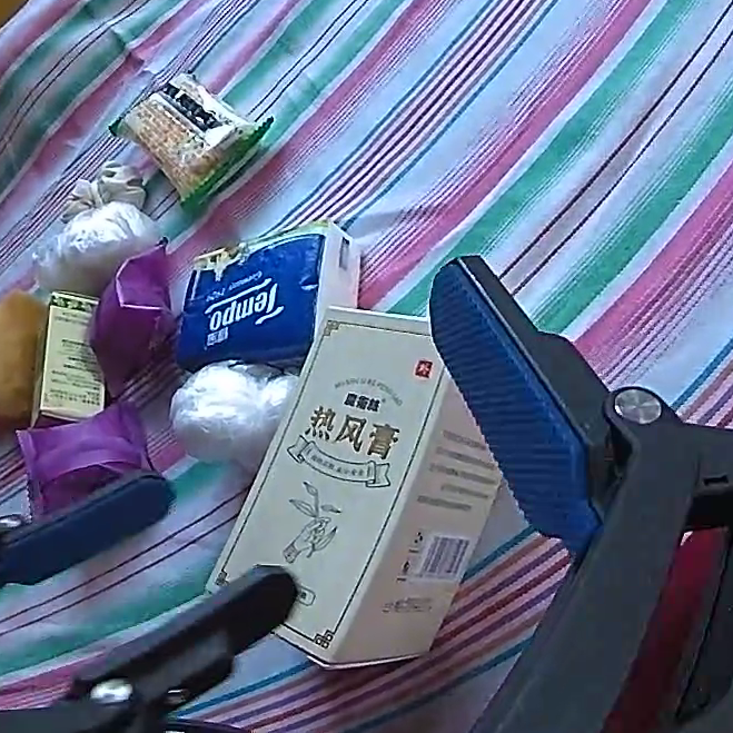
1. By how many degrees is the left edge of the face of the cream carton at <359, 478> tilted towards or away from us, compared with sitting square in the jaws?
Away by 47°
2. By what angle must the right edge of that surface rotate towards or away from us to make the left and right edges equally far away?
Turn it away from us by 33°
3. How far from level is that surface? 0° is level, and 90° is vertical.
2°
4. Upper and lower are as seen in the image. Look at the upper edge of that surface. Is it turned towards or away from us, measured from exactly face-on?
Away
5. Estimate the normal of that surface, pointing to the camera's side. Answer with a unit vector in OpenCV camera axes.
x=-0.54, y=-0.25, z=-0.80
